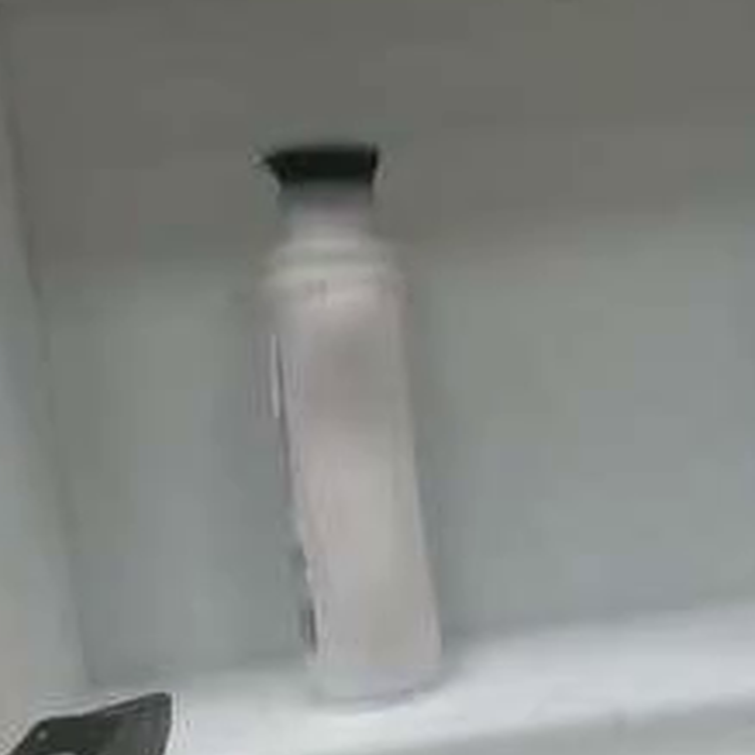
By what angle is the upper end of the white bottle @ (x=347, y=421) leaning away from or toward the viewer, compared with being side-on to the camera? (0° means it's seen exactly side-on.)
Toward the viewer by 6 degrees.
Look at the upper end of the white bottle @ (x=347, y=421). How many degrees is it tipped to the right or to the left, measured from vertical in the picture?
To the left by 7 degrees.
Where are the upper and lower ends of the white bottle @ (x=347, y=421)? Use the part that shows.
(x=315, y=146) and (x=379, y=697)
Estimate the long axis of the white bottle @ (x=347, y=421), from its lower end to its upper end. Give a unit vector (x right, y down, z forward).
[-0.11, -0.99, -0.07]
